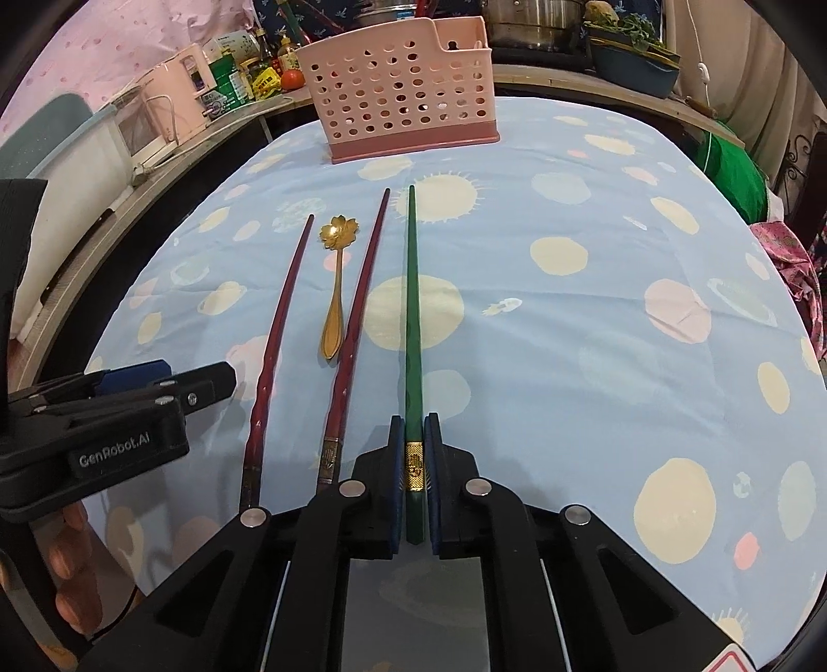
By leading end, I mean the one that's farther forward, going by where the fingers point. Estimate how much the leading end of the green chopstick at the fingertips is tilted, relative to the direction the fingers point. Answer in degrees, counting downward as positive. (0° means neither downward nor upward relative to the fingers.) -39
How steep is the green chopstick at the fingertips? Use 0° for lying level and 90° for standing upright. 3°
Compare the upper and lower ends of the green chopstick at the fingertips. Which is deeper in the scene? upper
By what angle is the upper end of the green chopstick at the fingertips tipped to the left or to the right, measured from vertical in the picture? 1° left
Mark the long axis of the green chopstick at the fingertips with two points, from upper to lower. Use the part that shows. column 411, row 185 and column 416, row 544
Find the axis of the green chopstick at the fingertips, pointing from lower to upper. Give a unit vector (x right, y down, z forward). [-0.01, -0.78, 0.62]
